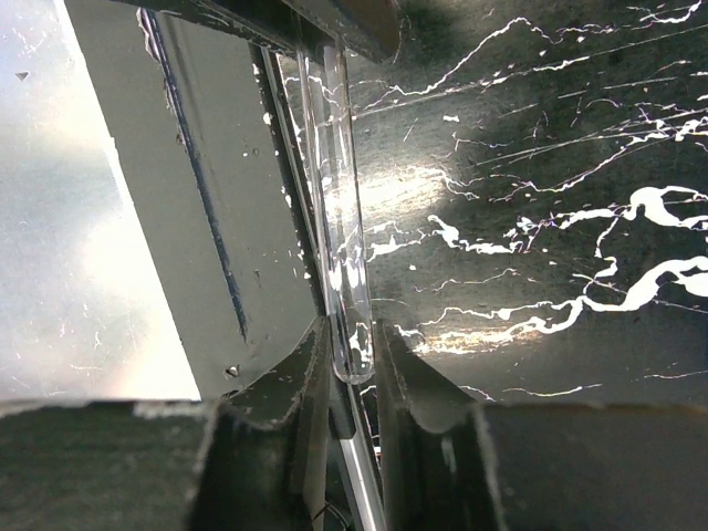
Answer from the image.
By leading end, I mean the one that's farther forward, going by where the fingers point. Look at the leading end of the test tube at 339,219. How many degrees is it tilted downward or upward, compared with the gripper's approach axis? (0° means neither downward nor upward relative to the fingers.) Up by 52°
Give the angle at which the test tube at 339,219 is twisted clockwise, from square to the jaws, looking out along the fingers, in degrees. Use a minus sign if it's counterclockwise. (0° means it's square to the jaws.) -7
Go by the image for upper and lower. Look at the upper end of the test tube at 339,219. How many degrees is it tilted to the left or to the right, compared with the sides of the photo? Left by 7°
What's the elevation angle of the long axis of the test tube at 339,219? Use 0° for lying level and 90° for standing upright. 3°
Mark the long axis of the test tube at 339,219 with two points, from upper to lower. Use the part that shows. 317,40 and 359,384
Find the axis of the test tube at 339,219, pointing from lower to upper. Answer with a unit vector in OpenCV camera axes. [-0.11, -0.97, -0.19]
